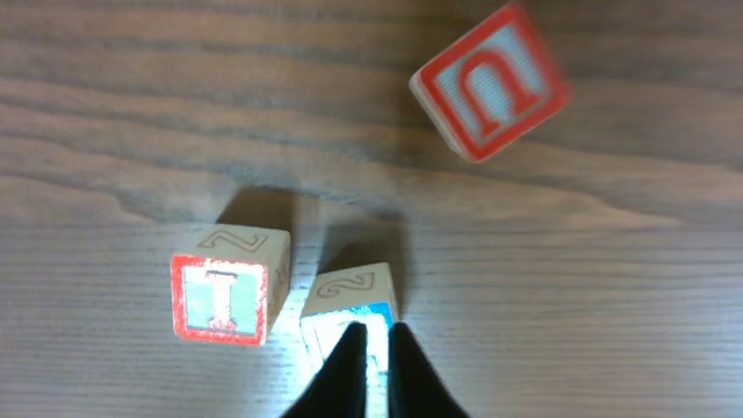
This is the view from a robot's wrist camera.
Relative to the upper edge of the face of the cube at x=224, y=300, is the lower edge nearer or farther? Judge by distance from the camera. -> Farther
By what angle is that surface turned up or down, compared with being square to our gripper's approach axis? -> Up by 9°
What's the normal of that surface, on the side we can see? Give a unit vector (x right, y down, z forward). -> x=-0.03, y=0.29, z=-0.96
